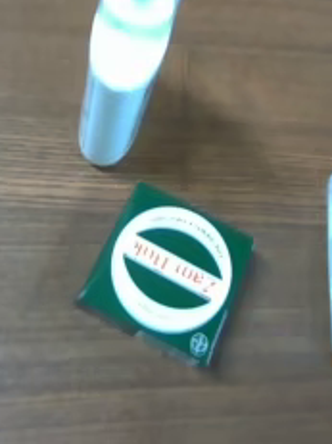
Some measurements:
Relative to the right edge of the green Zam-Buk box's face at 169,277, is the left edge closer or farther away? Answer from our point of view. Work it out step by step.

Normal (right, down, forward): [0.20, -0.27, -0.94]
Result: Closer

